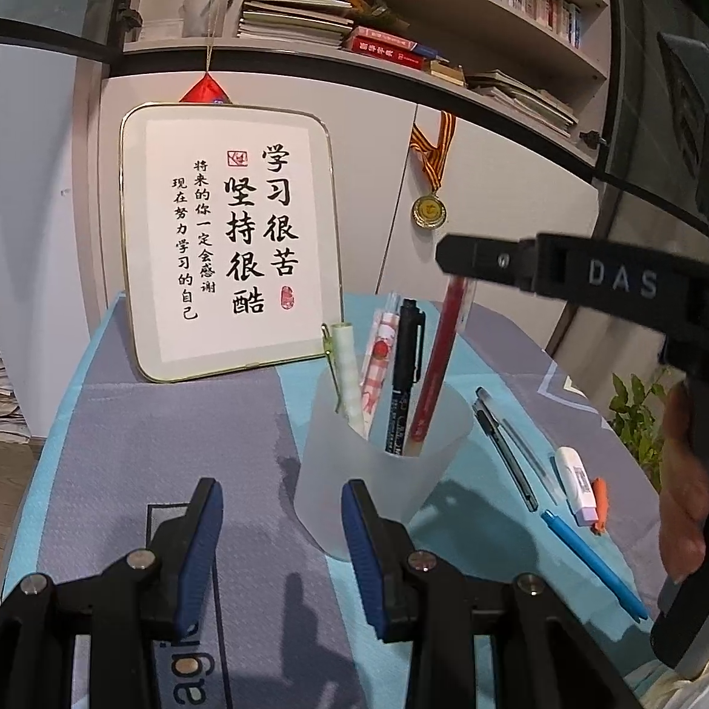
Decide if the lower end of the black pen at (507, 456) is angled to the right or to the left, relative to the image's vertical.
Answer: right
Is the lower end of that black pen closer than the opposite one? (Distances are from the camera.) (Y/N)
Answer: Y
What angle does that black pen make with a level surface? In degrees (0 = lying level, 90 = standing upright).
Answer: 1°
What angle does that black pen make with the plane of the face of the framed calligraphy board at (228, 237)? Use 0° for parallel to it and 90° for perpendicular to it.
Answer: 58°
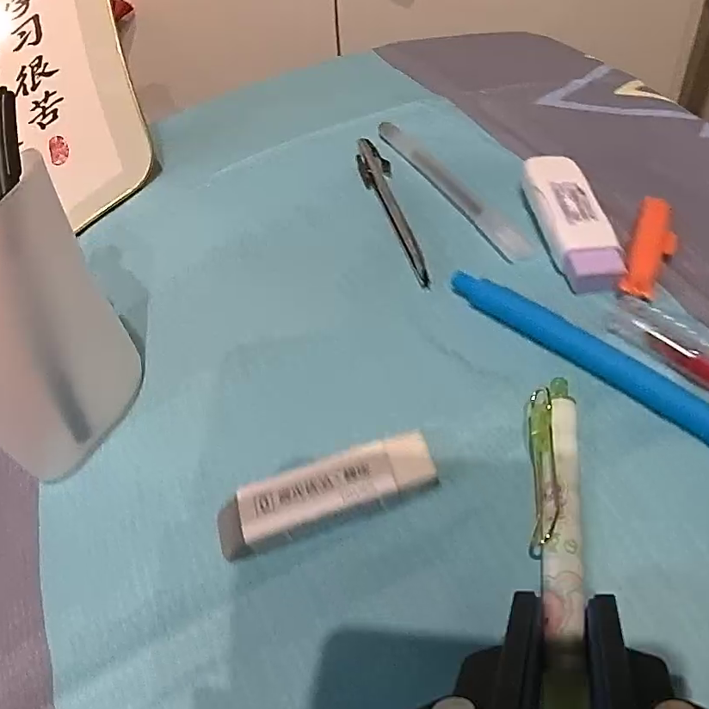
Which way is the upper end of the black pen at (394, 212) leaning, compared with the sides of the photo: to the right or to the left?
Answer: left
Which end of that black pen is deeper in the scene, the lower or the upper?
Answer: upper
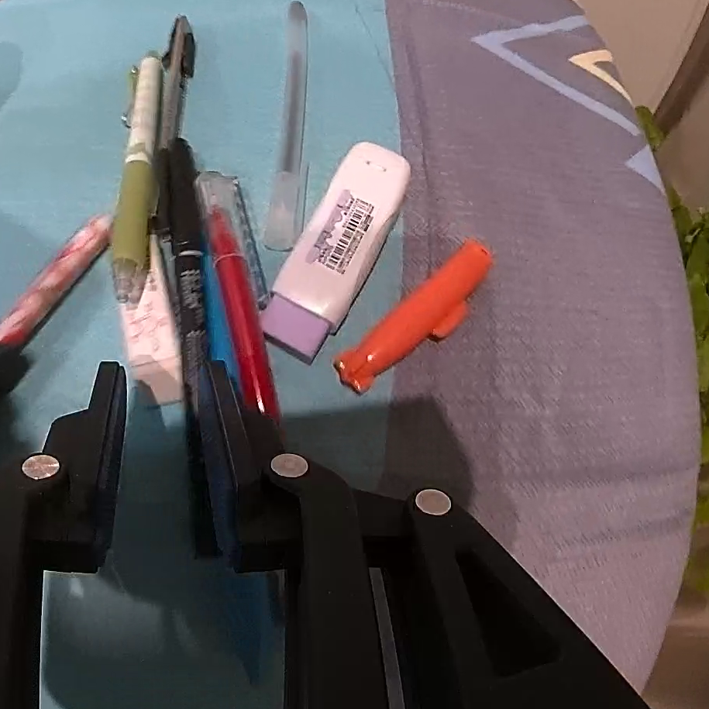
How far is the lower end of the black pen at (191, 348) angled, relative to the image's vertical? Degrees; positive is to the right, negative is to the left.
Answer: 3
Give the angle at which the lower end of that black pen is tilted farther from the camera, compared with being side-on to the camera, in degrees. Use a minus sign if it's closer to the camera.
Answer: -7
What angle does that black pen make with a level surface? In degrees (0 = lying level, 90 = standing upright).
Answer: 12°
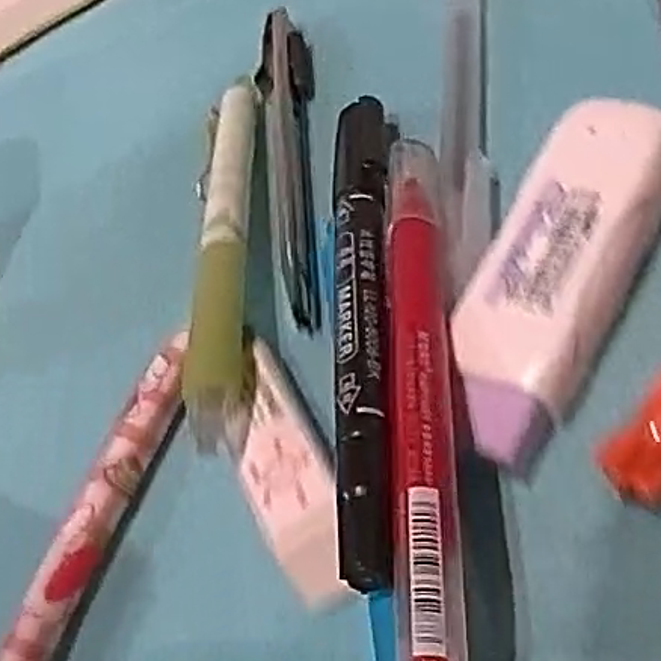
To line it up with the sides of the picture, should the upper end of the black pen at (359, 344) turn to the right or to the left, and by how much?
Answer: 0°
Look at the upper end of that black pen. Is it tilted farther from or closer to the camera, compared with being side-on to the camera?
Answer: farther
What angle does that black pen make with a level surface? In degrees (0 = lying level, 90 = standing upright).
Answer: 3°
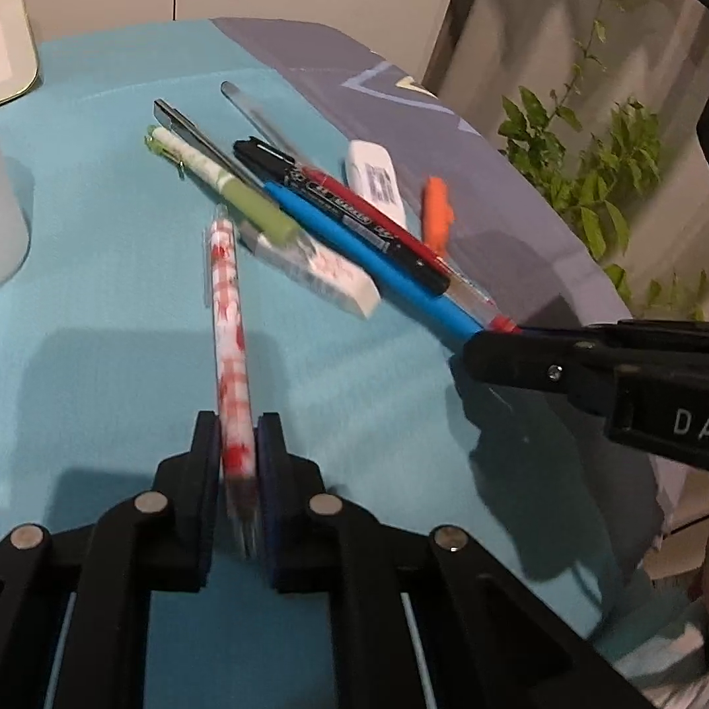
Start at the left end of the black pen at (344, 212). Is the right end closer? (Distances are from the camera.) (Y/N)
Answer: Y
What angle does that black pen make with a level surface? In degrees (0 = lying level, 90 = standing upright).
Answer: 2°
